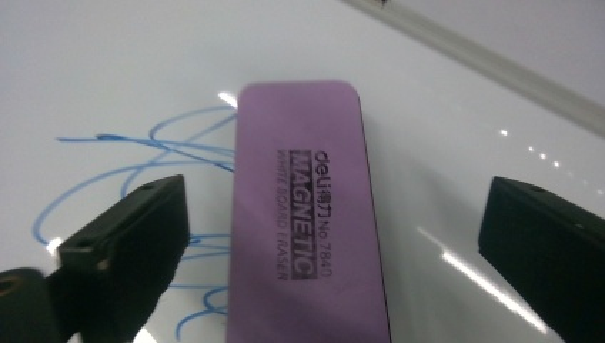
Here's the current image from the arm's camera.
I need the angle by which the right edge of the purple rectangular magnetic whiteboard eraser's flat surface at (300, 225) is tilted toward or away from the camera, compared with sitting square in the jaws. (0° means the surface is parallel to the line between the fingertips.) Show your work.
Normal (right, down, forward): [-0.01, -0.38, -0.92]
Line between the fingertips: [1.00, 0.01, 0.01]
Result: toward by 1°
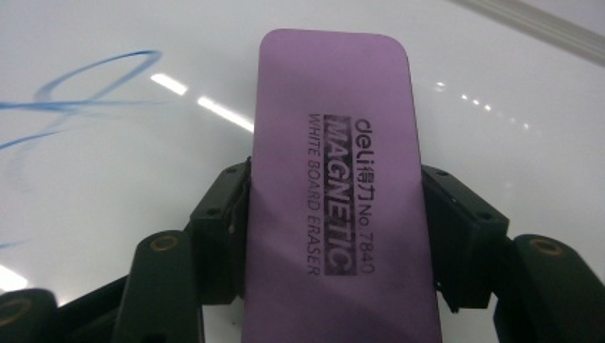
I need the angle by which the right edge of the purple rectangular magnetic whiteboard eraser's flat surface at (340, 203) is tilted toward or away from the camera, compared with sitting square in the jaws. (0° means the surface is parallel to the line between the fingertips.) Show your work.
Normal (right, down, forward): [0.06, -0.23, -0.97]
Line between the fingertips: [1.00, 0.01, 0.01]
Result: away by 3°
